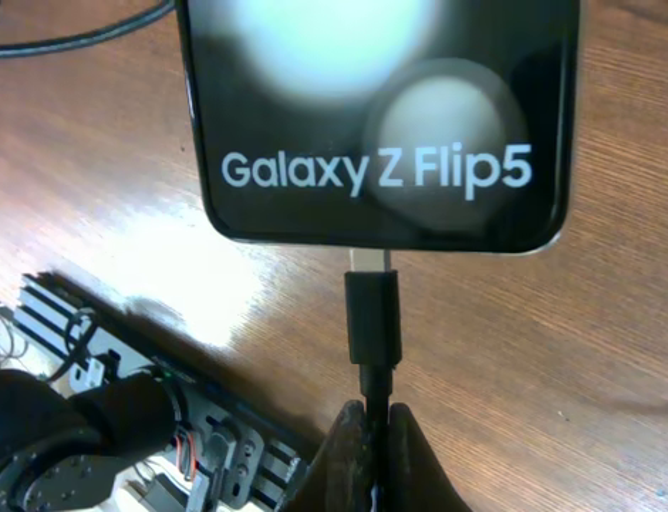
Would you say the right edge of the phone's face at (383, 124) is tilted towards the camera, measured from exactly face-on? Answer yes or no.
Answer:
yes
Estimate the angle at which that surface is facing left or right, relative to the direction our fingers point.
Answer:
left by 15°
